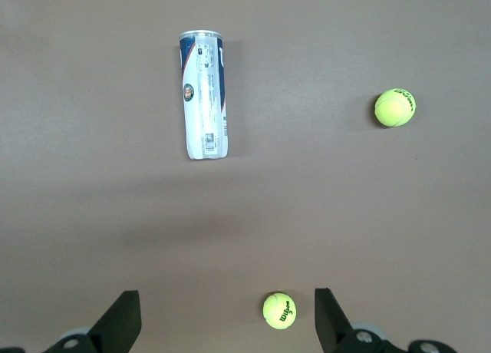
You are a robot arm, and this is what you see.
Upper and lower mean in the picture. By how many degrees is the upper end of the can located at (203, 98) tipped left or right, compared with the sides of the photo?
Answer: Left by 5 degrees
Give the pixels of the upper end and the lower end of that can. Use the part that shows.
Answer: (198, 30) and (208, 158)
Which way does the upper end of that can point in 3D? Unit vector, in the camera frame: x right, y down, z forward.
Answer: [-0.06, -0.99, -0.16]
